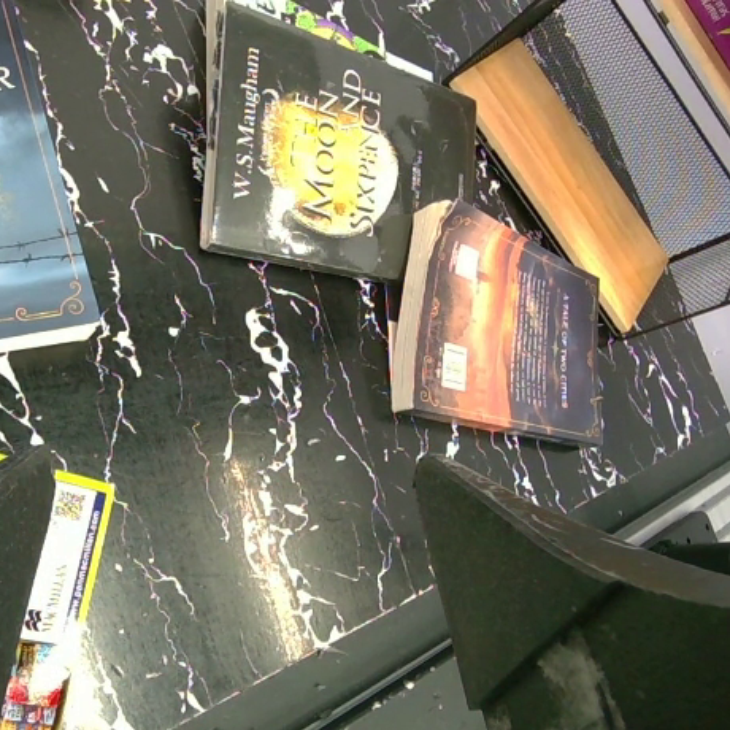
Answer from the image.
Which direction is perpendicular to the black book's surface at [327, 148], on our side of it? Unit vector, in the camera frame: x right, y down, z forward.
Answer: (0.63, -0.03, -0.78)
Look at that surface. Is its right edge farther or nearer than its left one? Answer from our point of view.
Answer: Farther
